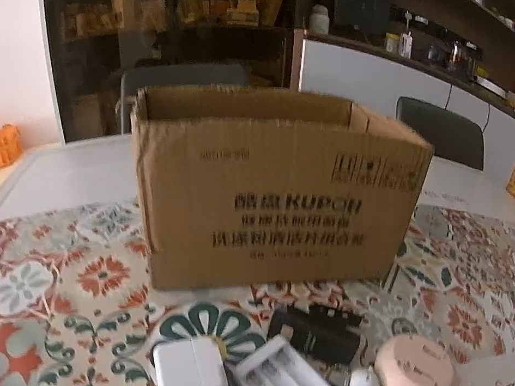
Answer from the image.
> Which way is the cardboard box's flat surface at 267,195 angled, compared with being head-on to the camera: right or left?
Right.
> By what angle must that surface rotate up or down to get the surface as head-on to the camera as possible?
Turn it 30 deg up.
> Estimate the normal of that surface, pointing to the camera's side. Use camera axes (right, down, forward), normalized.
x=0.22, y=0.49, z=-0.85
